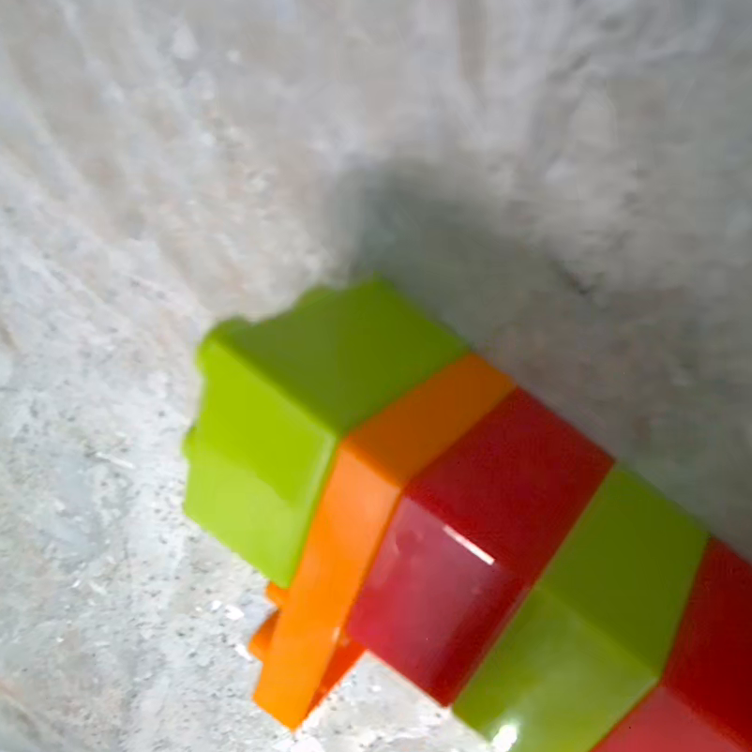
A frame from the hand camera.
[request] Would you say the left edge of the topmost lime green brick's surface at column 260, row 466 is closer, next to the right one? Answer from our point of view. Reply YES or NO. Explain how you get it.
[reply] Normal (right, down, forward): (-0.64, 0.29, -0.71)
Result: NO
